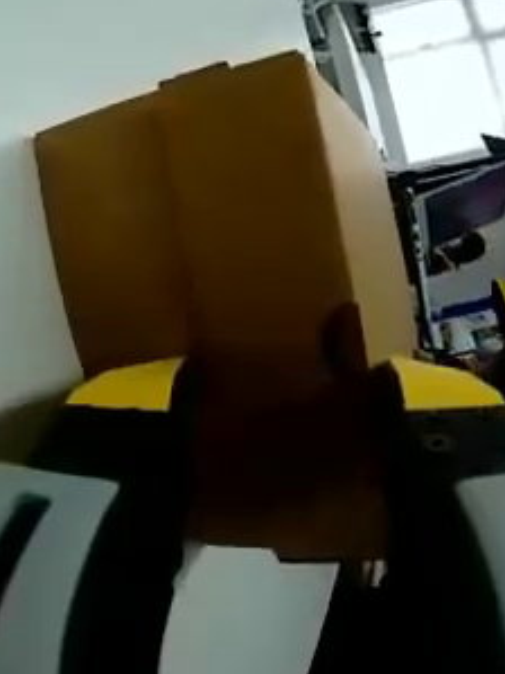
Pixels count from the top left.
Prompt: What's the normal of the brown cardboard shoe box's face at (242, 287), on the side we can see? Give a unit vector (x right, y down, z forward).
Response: x=-0.30, y=0.28, z=-0.91

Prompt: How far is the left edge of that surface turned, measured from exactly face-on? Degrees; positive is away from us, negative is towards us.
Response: 19

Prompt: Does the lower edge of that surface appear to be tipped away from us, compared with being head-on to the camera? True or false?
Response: true

